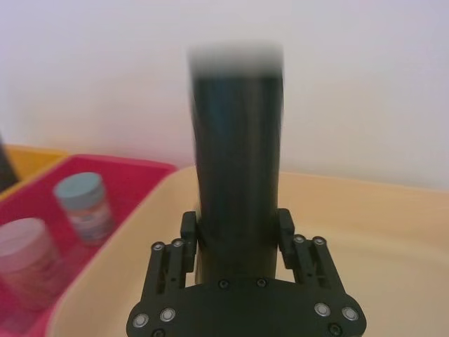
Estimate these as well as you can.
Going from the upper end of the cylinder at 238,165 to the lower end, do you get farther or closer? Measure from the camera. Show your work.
Ends: lower 237,283; upper 240,45
Axis, upper to lower (right, down, forward): (0.01, 0.91, 0.41)
Result: farther

